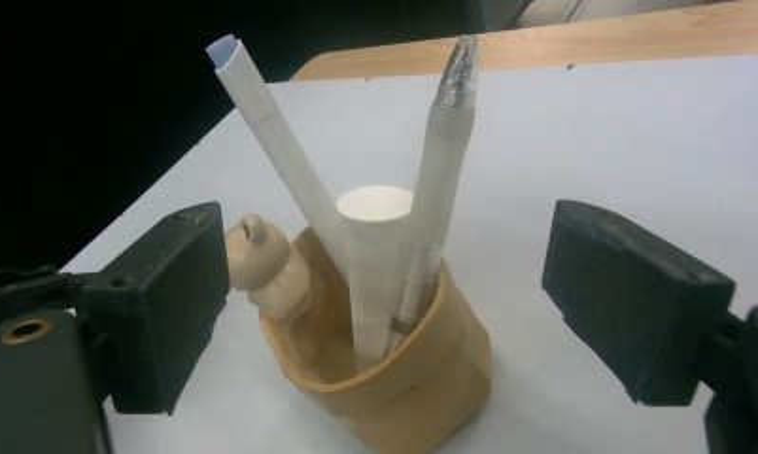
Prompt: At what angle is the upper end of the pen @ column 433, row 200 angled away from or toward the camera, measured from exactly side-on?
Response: toward the camera by 27°

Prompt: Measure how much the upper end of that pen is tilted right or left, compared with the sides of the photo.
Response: right by 12°

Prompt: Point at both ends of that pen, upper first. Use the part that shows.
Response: column 469, row 36 and column 399, row 354

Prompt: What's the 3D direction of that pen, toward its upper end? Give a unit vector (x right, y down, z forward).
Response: x=0.13, y=-0.87, z=-0.47

